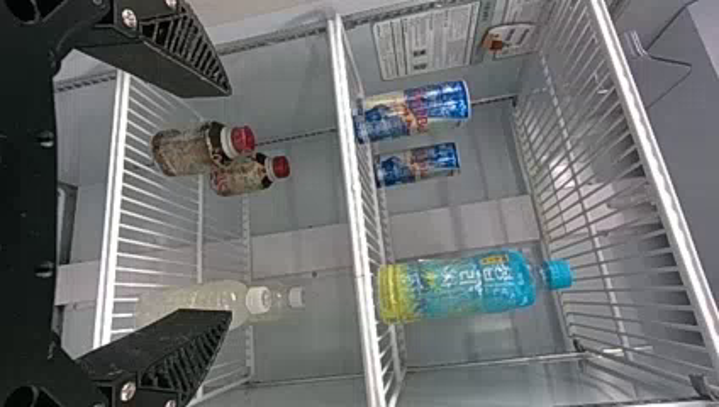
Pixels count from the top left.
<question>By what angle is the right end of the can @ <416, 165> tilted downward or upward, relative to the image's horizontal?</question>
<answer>Up by 11 degrees.</answer>
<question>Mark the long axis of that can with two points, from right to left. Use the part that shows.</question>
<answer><458, 156> and <375, 173></answer>
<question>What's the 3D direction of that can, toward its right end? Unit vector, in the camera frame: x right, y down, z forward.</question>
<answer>(0.97, -0.19, -0.13)</answer>
